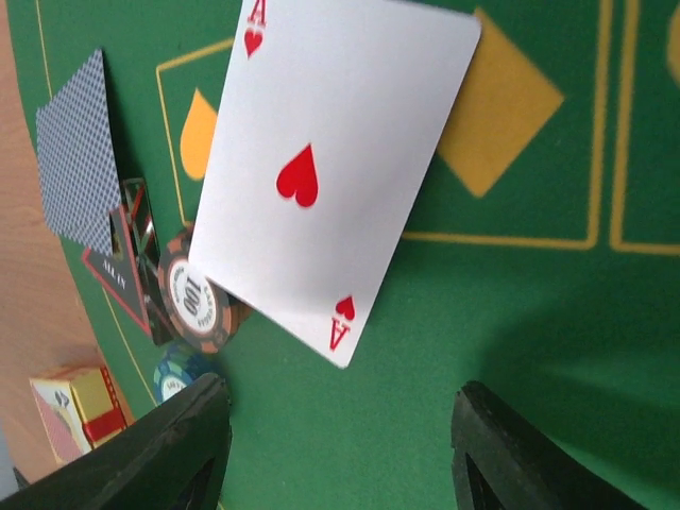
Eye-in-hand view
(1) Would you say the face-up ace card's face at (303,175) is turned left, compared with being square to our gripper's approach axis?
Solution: Yes.
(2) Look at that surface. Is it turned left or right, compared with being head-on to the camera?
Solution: Left.
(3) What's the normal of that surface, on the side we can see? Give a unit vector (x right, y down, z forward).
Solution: (-0.47, 0.15, -0.87)
